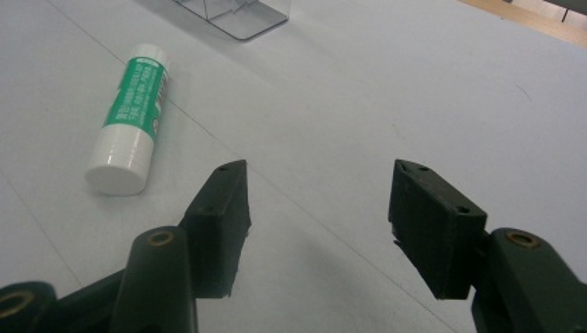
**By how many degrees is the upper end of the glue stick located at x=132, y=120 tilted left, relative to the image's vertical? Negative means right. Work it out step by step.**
Ends: upper x=156, y=46; lower x=108, y=194
Result: -18

